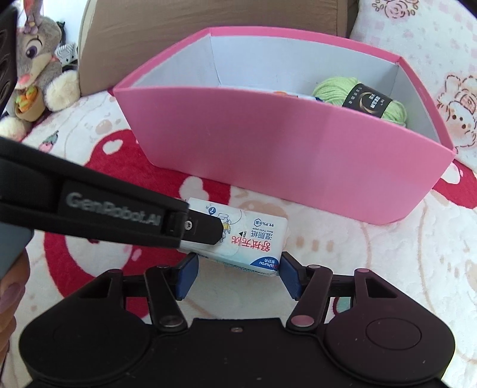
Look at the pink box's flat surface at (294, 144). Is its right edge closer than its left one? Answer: Yes
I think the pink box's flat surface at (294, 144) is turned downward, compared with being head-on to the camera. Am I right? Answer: Yes
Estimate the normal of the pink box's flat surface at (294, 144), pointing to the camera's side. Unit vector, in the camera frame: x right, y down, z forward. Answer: [-0.36, 0.78, -0.50]
